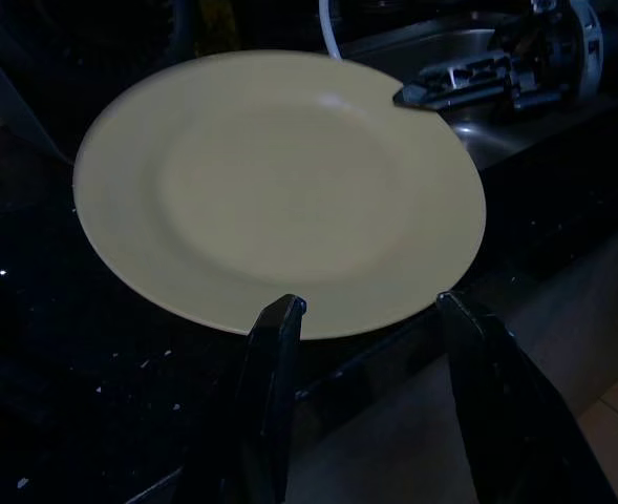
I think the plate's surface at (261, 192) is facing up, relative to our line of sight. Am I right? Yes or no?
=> Yes.
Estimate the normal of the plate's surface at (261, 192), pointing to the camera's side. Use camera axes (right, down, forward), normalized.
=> (0.08, -0.60, -0.80)
